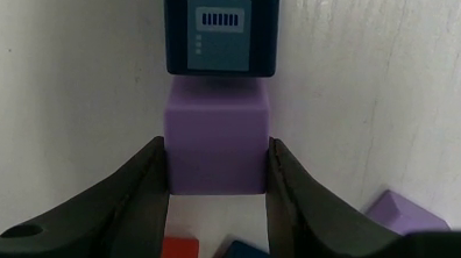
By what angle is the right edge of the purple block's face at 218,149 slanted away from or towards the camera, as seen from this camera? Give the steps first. Normal (right, down, forward): x=0.04, y=0.45, z=-0.89
Result: 1° away
